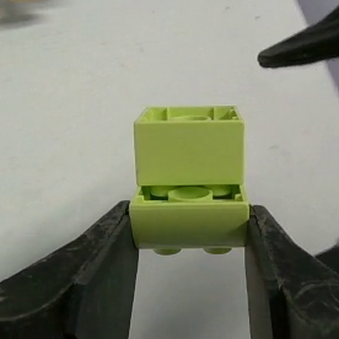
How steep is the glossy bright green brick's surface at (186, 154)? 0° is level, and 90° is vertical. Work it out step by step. Normal (right, down, forward): [-0.03, 0.21, -0.98]
Up: [0.69, -0.26, -0.67]
Result: 54°
